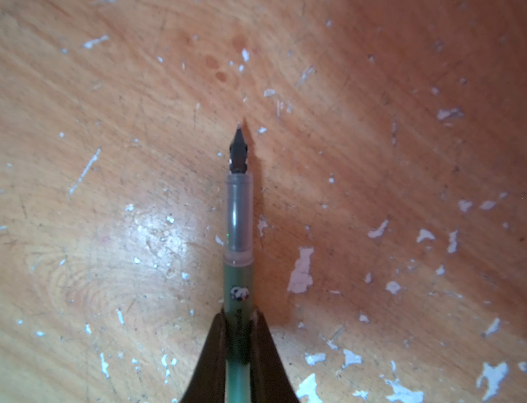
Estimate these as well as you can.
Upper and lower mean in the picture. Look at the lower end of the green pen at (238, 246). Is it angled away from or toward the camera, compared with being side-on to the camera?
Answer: Away from the camera.
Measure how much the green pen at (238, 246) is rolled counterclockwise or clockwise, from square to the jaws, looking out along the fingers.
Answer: 0 deg.
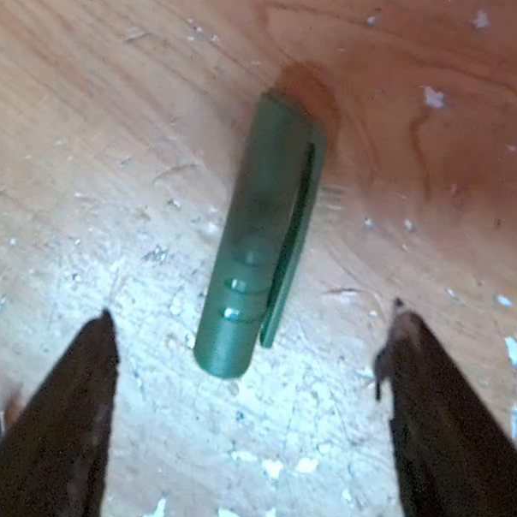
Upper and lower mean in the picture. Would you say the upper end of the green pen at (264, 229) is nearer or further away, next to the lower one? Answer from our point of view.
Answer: Nearer.
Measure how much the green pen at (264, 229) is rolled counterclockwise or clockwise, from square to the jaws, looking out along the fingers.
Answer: Clockwise by 18 deg.
